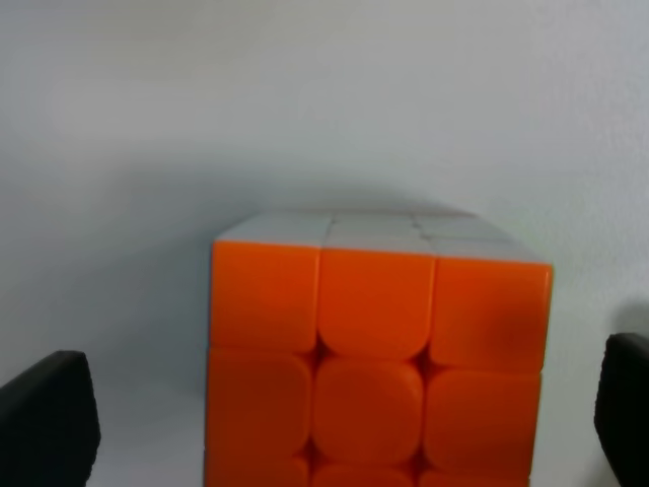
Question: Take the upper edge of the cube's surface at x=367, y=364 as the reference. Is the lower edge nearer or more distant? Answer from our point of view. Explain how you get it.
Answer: Normal (right, down, forward): (-0.05, 0.13, -0.99)
Result: more distant

